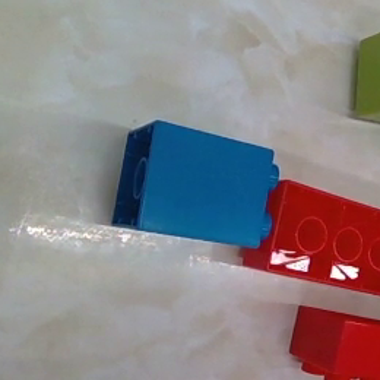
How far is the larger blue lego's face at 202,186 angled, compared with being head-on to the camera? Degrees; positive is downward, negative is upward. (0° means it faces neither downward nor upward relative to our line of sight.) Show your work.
Normal (right, down, forward): (0.33, -0.05, -0.94)
Result: -3
